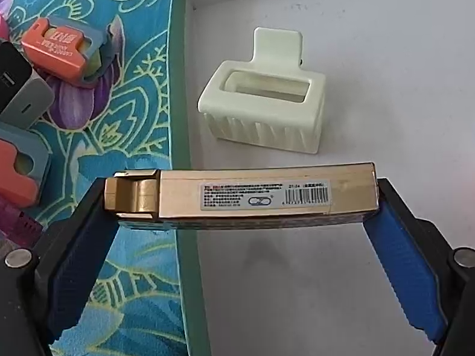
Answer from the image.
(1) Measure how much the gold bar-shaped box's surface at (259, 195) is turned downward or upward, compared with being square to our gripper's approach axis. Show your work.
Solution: Normal (right, down, forward): (-0.02, -0.23, -0.97)
Fingers: (0.00, -0.49, 0.87)
Result: 42 degrees upward
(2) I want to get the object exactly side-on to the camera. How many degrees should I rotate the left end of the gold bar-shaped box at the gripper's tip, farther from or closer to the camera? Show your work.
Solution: Ends: left (104, 195); right (378, 192)
Axis, right to left (right, down, forward): (-1.00, 0.01, 0.03)
Result: turn it 1 degree closer to the camera
